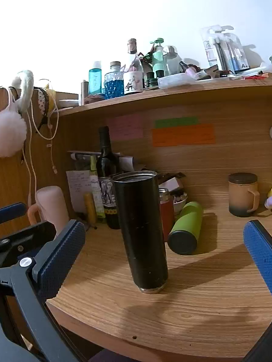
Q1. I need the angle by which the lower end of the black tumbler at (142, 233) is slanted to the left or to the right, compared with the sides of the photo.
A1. To the right by 10°.

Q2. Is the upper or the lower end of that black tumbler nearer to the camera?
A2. The upper end.

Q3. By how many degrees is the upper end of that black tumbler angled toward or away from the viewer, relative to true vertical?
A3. 0°.

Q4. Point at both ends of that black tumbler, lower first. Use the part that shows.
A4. (154, 293) and (133, 171)

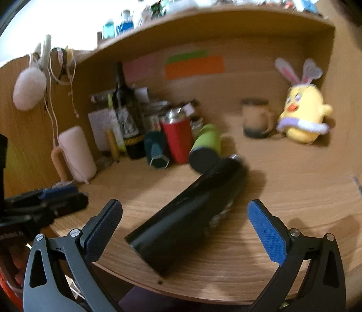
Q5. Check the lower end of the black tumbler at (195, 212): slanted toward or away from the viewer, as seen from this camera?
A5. Toward the viewer.

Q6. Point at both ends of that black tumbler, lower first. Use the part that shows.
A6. (142, 259) and (242, 158)

